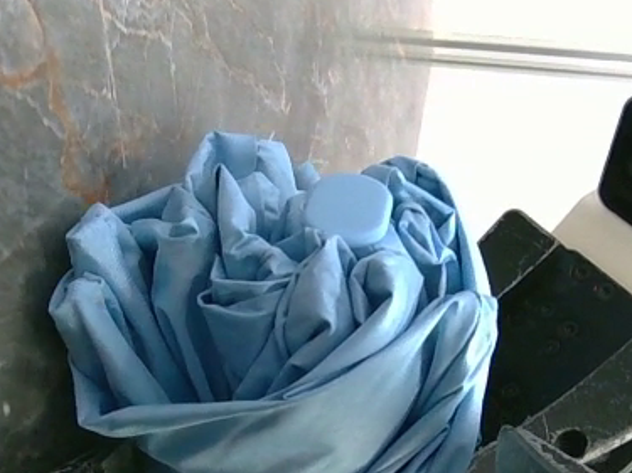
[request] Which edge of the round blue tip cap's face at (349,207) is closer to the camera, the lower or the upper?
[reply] The lower edge
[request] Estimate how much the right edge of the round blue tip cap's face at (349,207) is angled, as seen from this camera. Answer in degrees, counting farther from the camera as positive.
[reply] 3
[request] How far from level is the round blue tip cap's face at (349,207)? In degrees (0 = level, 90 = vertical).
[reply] 84°
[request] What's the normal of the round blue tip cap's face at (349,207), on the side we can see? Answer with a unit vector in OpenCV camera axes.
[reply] (0.00, -0.62, -0.78)
